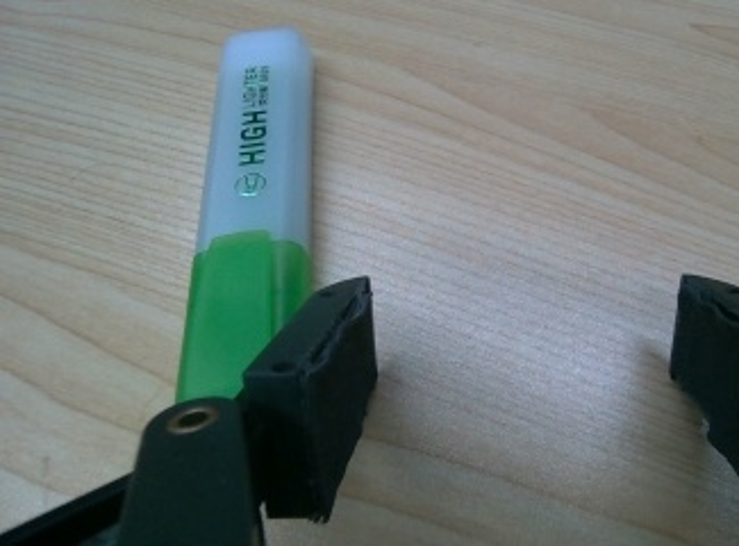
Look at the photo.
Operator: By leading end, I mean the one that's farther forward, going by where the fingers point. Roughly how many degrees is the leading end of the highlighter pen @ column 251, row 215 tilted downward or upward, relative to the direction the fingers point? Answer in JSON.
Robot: {"direction": "up", "degrees": 41}
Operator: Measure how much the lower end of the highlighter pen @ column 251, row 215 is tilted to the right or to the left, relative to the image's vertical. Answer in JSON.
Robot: {"direction": "left", "degrees": 7}
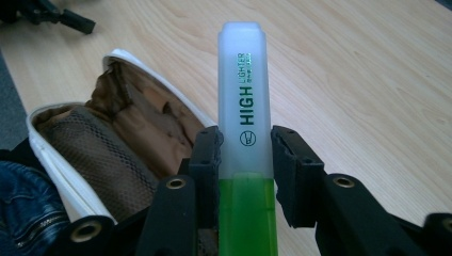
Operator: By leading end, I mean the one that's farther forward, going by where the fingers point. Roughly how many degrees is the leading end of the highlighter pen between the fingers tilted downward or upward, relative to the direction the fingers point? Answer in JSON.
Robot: {"direction": "up", "degrees": 56}
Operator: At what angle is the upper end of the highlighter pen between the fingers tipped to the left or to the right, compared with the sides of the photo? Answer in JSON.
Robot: {"direction": "left", "degrees": 1}
